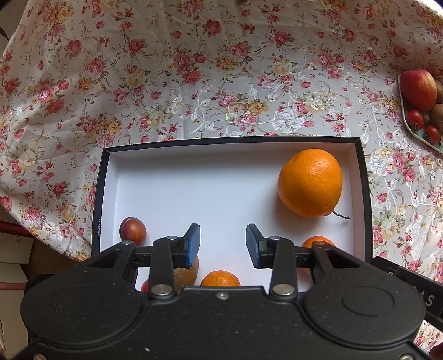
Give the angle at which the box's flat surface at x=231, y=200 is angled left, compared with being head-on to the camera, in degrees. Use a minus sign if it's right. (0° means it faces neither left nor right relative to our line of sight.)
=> 7
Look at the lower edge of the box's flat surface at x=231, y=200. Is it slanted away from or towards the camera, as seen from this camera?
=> Towards
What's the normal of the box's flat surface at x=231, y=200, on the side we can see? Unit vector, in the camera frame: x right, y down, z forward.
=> (-0.17, -0.25, -0.95)
